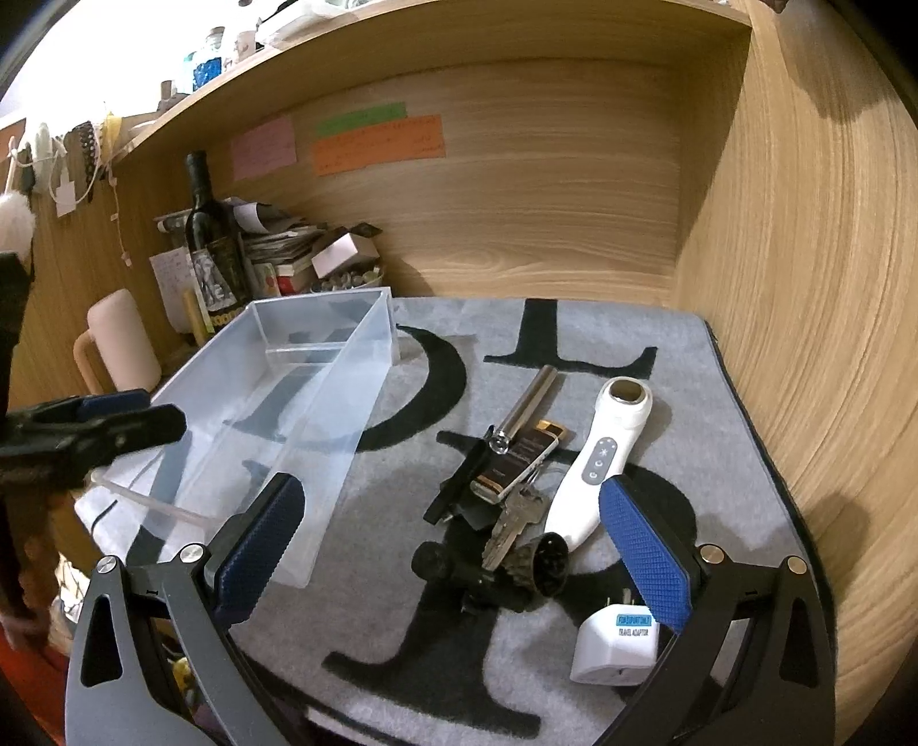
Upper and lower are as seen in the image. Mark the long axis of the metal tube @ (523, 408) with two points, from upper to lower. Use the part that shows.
(553, 366) and (493, 450)

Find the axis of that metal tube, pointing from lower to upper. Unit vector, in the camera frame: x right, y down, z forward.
x=0.53, y=-0.50, z=0.68

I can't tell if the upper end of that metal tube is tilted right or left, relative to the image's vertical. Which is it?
Right.

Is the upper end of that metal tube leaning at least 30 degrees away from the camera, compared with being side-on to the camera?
Yep.

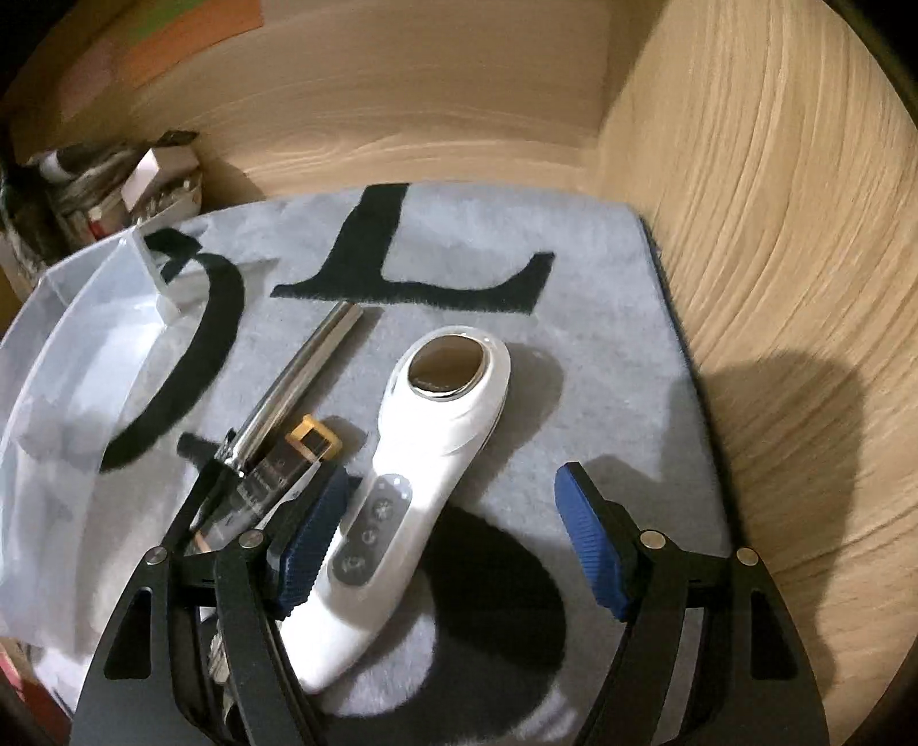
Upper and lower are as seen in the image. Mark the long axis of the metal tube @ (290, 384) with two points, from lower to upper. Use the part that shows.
(230, 468) and (357, 303)

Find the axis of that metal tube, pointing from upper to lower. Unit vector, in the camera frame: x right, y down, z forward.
x=-0.38, y=0.72, z=-0.58

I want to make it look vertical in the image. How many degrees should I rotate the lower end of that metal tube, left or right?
Turn it right by 38 degrees.

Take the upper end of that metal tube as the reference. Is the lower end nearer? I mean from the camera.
Yep.

